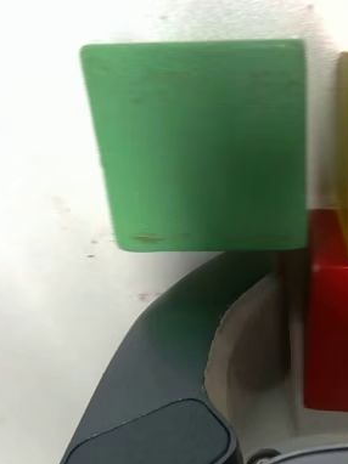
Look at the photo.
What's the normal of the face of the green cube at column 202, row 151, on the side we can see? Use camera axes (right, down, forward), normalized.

(-0.19, 0.33, -0.92)

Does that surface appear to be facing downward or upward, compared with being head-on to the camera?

down

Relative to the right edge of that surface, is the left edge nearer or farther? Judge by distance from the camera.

farther

